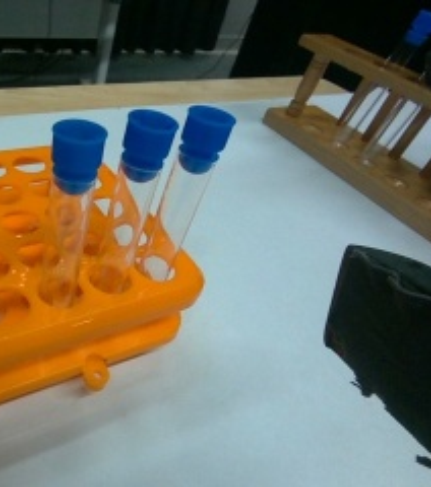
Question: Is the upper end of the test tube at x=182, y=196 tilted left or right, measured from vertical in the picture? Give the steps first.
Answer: Ends: upper x=218, y=108; lower x=149, y=277
Result: right

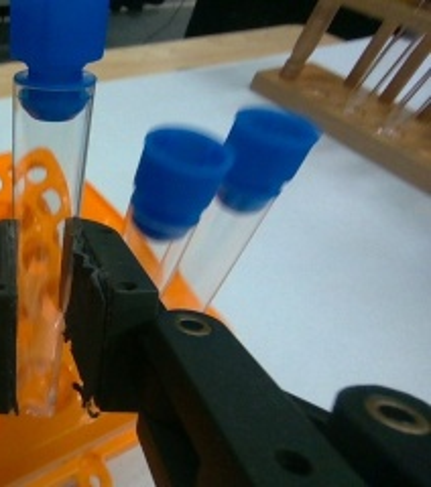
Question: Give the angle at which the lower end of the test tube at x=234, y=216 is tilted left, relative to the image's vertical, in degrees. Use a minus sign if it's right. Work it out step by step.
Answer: Ends: lower x=183, y=306; upper x=292, y=115
Result: 30

